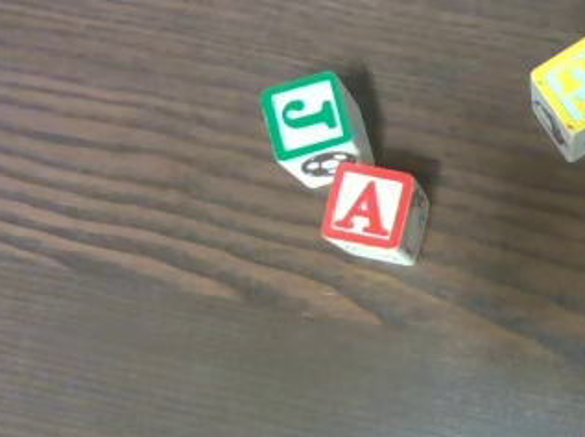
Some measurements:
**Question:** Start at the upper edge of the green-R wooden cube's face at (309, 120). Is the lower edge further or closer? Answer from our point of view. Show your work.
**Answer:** Normal (right, down, forward): (-0.38, -0.24, -0.89)
Result: closer

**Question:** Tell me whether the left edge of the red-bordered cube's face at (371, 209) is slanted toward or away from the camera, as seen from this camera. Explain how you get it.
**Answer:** Normal (right, down, forward): (-0.39, -0.25, -0.89)
Result: away from the camera

